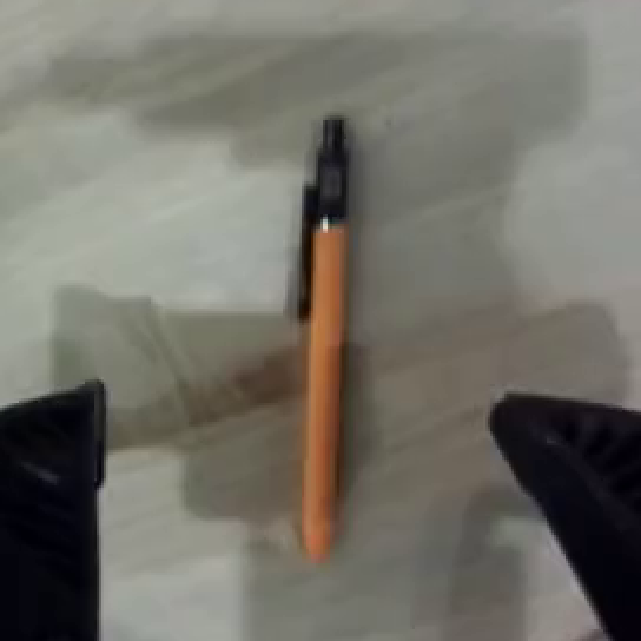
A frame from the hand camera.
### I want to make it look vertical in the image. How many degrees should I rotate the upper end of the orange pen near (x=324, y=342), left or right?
Turn it 2° left.

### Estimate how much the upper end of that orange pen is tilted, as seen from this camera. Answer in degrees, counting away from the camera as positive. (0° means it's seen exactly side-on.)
-8

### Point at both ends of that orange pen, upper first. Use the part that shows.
(x=331, y=118) and (x=318, y=561)

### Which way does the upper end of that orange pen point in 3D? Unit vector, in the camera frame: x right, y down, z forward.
[0.02, -0.99, -0.10]

